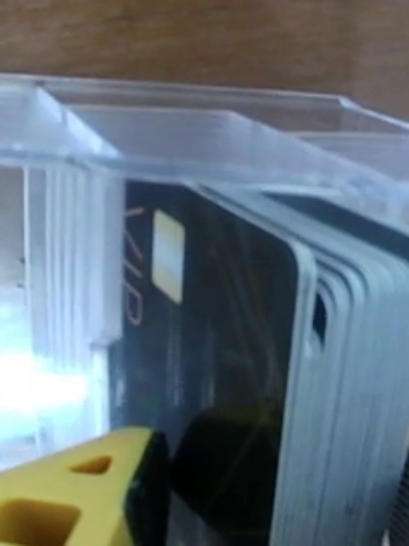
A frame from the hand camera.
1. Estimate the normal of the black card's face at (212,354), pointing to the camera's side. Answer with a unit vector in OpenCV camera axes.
[-0.87, 0.05, -0.49]
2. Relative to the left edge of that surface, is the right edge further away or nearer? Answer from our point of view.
Nearer.
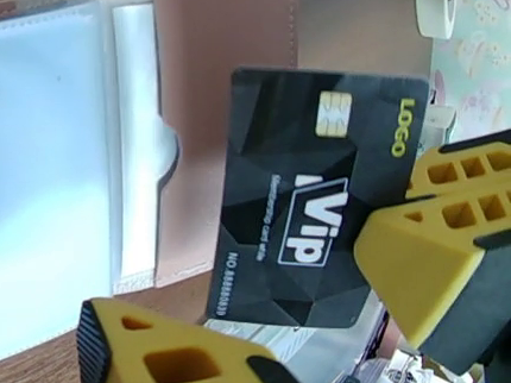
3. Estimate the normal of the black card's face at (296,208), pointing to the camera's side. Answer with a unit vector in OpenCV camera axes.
[-0.07, 0.50, -0.86]
